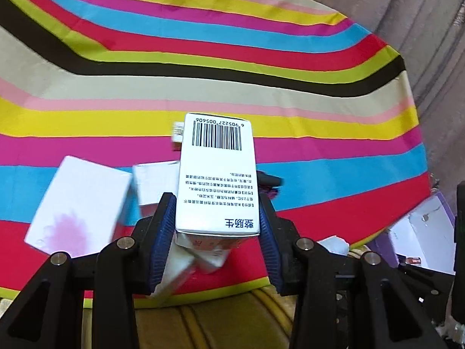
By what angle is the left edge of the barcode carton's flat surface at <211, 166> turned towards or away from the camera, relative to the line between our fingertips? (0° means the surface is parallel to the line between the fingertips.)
Towards by 8 degrees

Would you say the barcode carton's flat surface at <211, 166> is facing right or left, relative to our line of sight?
Right

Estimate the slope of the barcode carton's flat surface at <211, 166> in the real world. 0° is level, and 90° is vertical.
11 degrees

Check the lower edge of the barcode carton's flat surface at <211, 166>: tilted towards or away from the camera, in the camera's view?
Towards

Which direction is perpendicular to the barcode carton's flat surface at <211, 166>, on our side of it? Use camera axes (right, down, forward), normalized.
(0.22, -0.43, -0.88)

